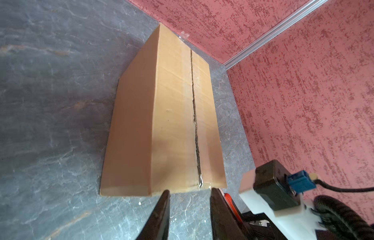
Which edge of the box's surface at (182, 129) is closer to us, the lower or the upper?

Lower

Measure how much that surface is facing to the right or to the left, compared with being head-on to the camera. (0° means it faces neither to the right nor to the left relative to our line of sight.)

Right by 43°

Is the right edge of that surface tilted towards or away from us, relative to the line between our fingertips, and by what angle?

Away by 44°

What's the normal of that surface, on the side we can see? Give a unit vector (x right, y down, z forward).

x=0.68, y=-0.33, z=-0.66

